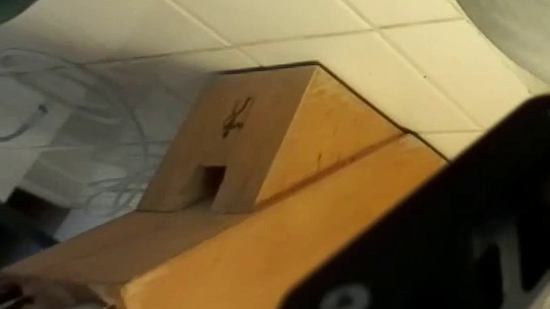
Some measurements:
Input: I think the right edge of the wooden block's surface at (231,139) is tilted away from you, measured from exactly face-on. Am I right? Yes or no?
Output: No
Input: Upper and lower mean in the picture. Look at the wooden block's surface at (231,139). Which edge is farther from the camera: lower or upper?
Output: Upper
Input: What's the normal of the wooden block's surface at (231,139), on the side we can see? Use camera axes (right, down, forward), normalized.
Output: x=-0.71, y=-0.43, z=-0.56
